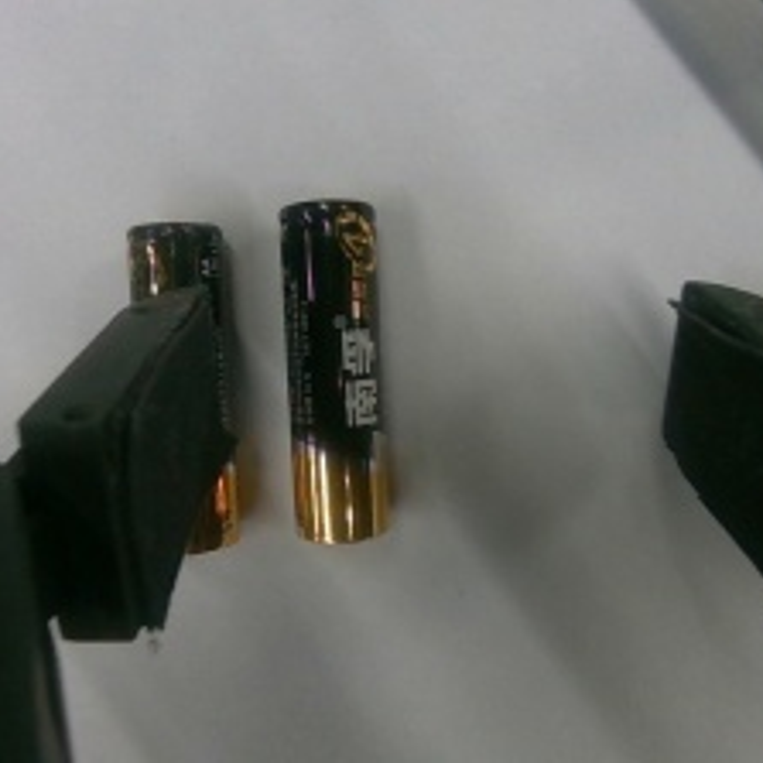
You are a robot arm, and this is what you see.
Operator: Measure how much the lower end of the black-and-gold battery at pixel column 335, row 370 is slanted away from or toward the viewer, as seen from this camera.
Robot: away from the viewer by 5 degrees
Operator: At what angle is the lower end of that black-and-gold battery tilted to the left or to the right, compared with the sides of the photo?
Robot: to the right by 2 degrees
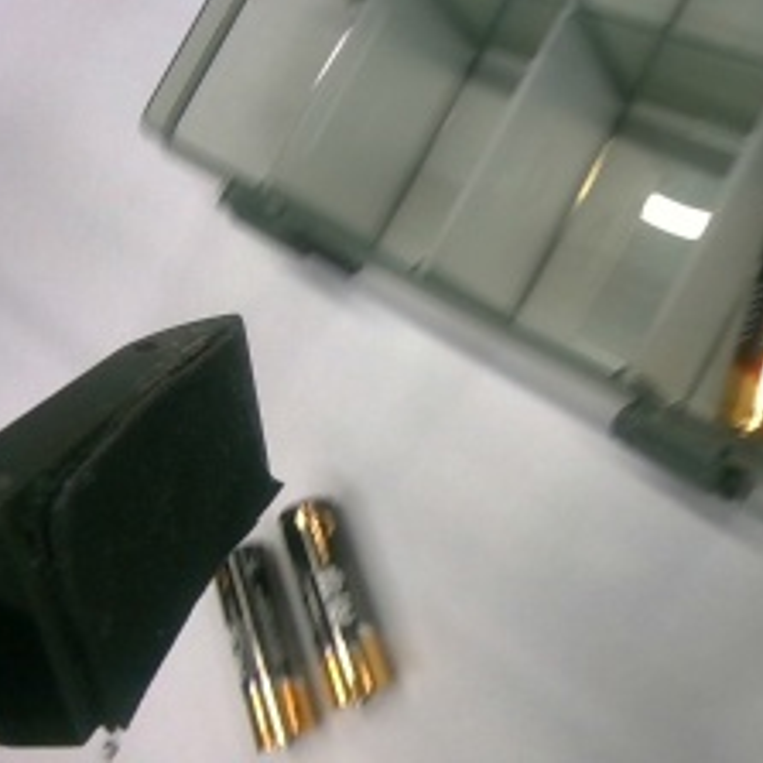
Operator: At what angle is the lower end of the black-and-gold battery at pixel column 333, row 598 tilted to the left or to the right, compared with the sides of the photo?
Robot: to the right by 17 degrees
